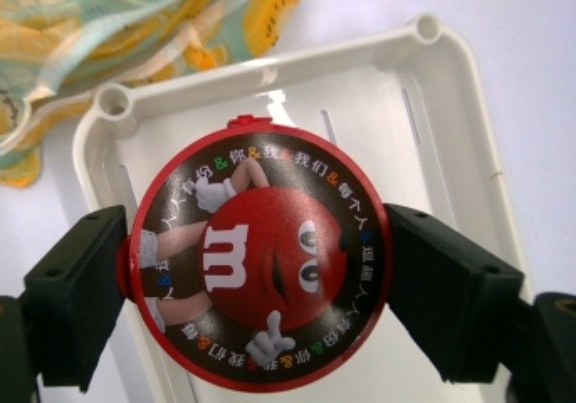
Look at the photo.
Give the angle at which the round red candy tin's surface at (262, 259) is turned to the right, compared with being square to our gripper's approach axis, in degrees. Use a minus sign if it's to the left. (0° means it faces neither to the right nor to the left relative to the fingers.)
1
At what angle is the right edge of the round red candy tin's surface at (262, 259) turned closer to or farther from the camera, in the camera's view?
farther by 8°
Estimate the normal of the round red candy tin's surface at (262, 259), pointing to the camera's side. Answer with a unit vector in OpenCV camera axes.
[0.20, 0.00, -0.98]
